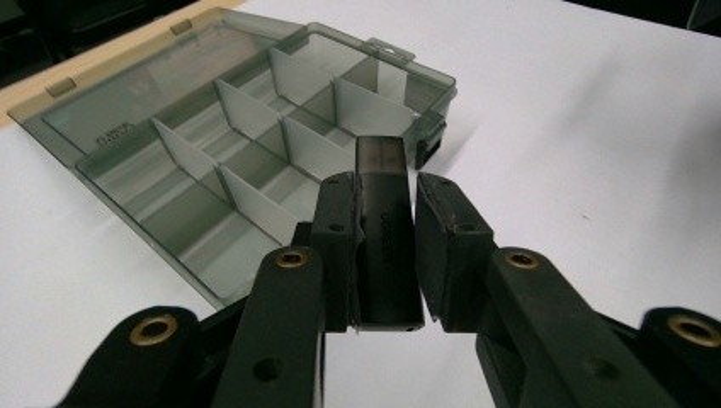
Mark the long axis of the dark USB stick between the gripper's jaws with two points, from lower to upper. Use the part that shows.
(387, 331) and (382, 135)

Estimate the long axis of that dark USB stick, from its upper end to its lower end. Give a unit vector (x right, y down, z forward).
(-0.02, 0.81, -0.59)

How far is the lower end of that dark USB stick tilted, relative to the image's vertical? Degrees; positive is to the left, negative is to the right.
-1

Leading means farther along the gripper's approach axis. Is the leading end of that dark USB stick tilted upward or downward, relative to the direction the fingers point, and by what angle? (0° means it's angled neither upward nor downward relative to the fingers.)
upward by 37°

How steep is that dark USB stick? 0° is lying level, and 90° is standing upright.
1°

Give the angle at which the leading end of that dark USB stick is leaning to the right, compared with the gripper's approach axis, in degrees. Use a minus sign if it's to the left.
1

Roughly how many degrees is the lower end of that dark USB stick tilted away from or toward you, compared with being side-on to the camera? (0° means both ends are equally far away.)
toward me by 34°

